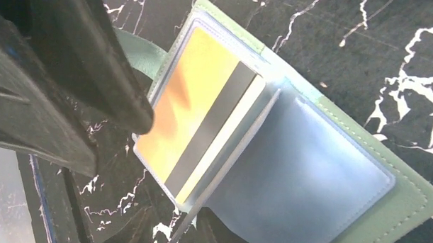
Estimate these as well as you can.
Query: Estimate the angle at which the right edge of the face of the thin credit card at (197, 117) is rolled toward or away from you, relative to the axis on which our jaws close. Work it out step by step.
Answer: Normal (right, down, forward): [-0.61, -0.02, -0.79]
Line between the fingertips: [0.99, 0.01, 0.14]
Result: 45 degrees toward me
